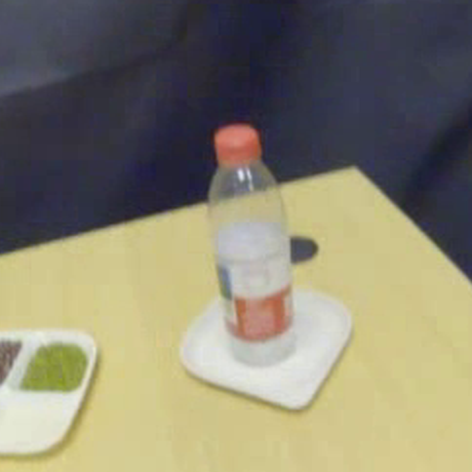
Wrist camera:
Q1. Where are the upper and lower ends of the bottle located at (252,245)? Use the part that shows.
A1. (233,125) and (266,365)

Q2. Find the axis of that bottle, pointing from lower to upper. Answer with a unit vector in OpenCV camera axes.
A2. x=-0.12, y=-0.93, z=-0.35

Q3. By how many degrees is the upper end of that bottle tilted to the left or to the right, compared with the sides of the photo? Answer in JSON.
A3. {"direction": "left", "degrees": 8}

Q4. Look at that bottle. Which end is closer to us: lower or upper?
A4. upper

